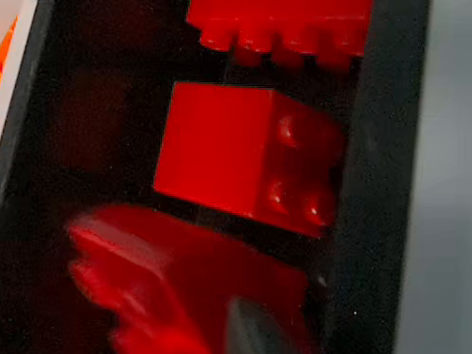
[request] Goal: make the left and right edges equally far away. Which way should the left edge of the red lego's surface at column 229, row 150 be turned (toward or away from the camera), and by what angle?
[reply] turn it toward the camera by 38 deg
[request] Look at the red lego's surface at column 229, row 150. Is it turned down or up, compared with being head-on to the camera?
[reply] up
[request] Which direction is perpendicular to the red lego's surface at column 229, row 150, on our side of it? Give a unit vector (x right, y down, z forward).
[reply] [-0.59, -0.21, -0.78]
